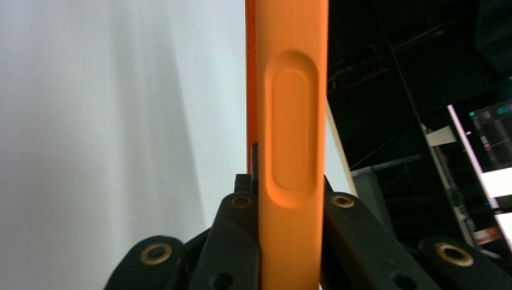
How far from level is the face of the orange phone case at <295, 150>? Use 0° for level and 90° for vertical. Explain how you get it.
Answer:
Normal (right, down, forward): x=0.01, y=0.21, z=-0.98
Up: x=0.77, y=-0.32, z=-0.55
Result: 62°
